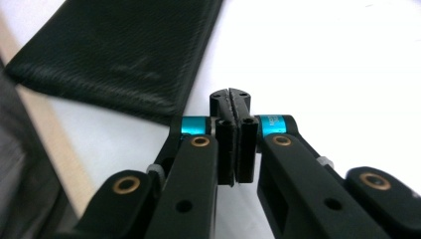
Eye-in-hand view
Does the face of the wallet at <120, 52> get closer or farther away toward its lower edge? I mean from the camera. closer
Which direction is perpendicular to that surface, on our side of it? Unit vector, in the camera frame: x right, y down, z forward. [0.04, -0.42, -0.91]
